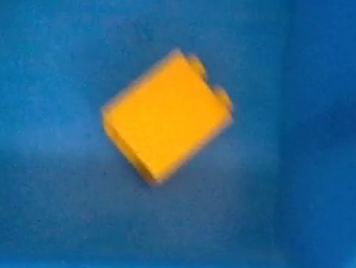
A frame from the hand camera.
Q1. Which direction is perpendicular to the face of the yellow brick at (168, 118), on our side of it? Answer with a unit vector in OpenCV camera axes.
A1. x=0.07, y=-0.18, z=-0.98

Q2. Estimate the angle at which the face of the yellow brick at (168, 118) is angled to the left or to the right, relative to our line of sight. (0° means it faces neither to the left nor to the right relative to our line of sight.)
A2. To the right by 3 deg

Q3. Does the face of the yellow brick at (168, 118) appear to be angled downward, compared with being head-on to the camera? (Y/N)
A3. N

